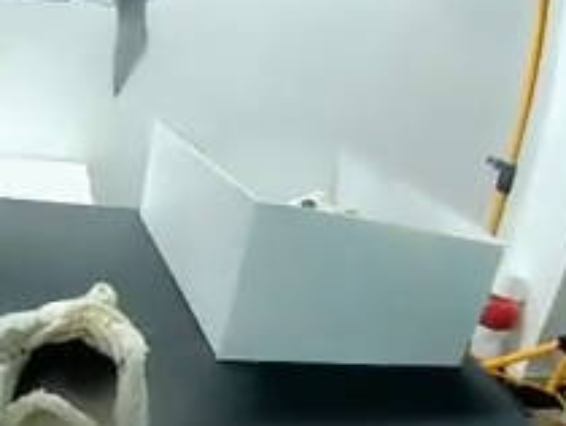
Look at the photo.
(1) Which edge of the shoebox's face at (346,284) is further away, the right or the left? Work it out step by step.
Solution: Normal (right, down, forward): [0.38, 0.33, -0.86]
Result: the right edge
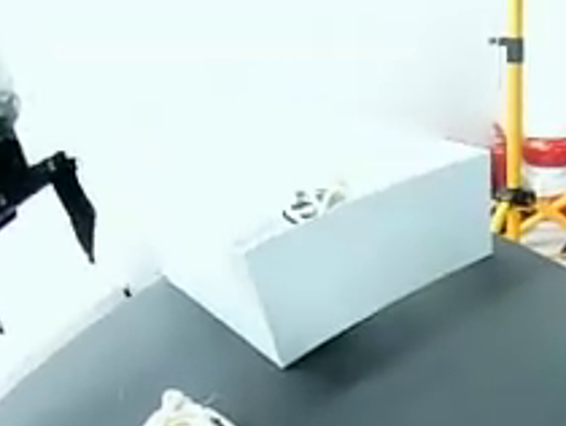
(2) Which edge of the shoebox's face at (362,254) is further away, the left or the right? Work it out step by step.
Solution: Normal (right, down, forward): [0.46, 0.21, -0.86]
Result: the right edge
